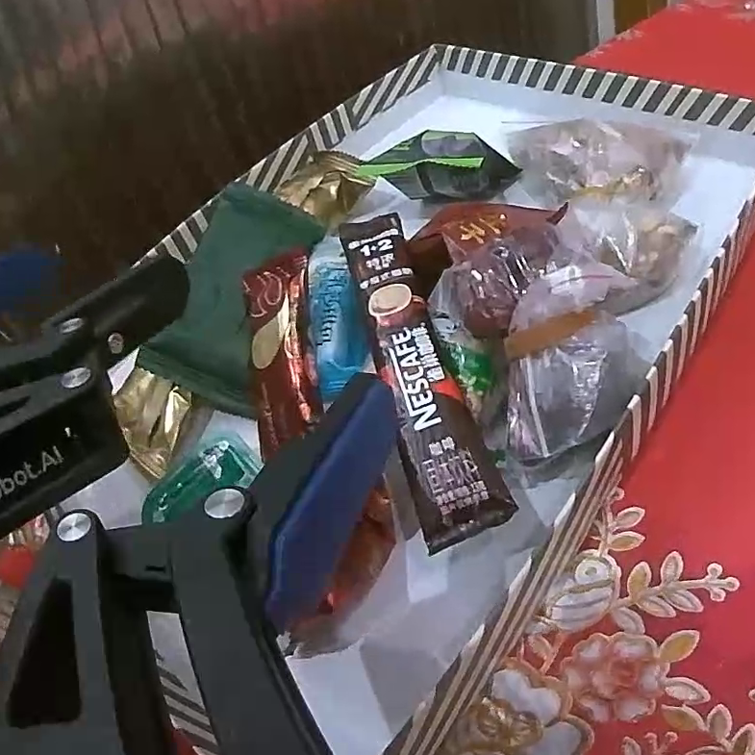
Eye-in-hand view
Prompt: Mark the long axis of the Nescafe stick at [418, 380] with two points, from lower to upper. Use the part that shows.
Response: [476, 540] and [370, 217]

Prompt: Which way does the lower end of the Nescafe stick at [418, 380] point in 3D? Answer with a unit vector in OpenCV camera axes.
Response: (0.19, 0.75, -0.63)

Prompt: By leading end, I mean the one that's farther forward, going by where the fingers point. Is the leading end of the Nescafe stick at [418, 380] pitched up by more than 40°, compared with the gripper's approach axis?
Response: no

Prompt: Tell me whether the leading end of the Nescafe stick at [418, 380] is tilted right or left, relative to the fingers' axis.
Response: left

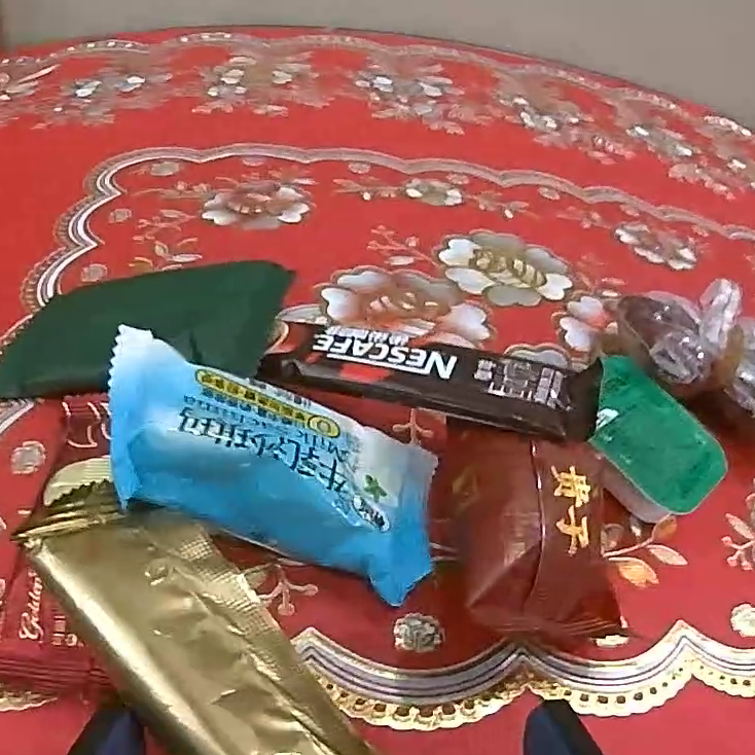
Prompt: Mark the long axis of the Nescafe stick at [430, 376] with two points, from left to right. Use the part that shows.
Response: [261, 347] and [596, 414]

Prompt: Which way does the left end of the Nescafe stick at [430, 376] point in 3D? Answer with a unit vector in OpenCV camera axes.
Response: (-0.94, -0.17, 0.29)

